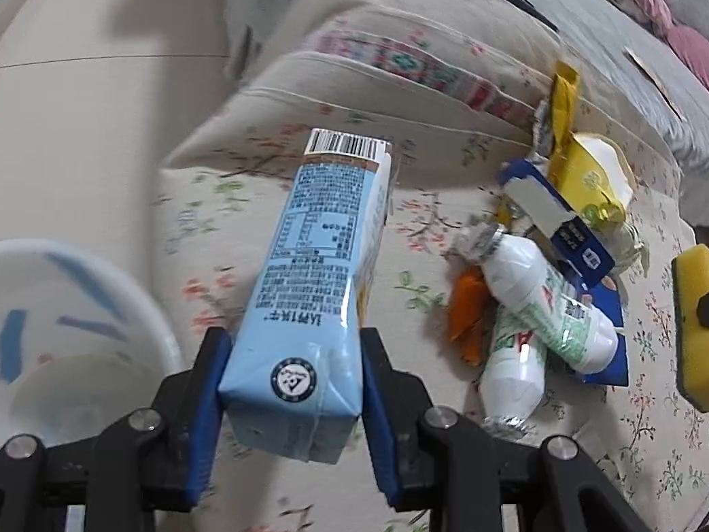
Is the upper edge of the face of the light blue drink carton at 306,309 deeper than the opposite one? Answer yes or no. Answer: yes
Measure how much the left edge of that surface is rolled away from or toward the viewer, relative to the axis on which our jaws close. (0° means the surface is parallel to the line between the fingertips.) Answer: 5 degrees away
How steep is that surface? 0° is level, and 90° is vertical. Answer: 21 degrees
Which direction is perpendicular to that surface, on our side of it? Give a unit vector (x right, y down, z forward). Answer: (0.04, -0.66, -0.75)
